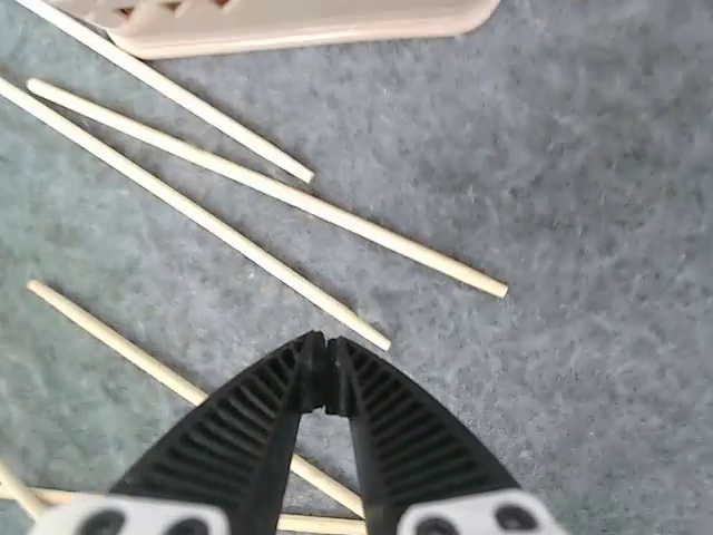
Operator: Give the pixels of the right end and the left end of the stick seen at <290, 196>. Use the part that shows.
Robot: <507, 291> and <27, 82>
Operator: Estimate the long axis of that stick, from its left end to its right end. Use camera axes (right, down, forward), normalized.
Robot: x=0.91, y=0.40, z=-0.12
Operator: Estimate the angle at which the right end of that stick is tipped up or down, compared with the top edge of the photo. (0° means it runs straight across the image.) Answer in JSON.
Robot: {"direction": "down", "degrees": 24}
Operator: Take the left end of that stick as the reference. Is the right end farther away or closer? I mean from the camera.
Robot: closer
